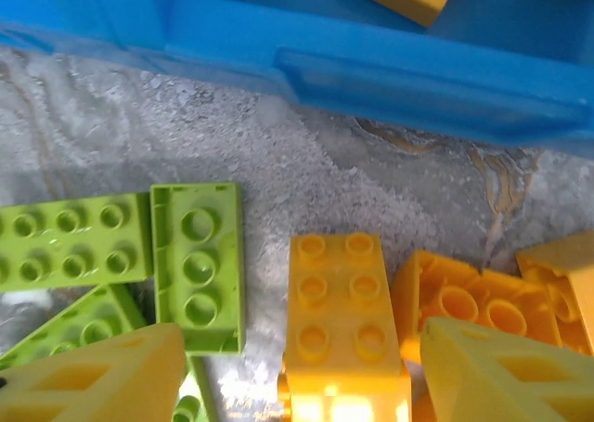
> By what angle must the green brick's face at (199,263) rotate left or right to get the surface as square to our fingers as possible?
Turn it 1 deg left
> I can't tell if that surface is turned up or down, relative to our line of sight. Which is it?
Down
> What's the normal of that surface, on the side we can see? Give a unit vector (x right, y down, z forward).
x=0.01, y=0.10, z=-1.00
